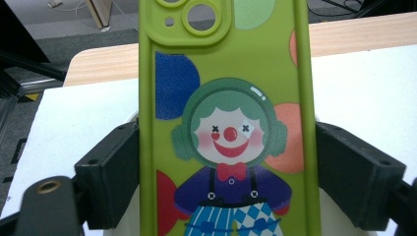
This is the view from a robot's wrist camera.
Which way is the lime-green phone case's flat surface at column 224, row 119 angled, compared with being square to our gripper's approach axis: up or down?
up
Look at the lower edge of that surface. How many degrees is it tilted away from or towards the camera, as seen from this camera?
towards the camera by 3°
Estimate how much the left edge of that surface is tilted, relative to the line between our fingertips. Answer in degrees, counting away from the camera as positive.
-2
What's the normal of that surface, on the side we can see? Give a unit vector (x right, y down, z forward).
(0.03, -0.06, -1.00)
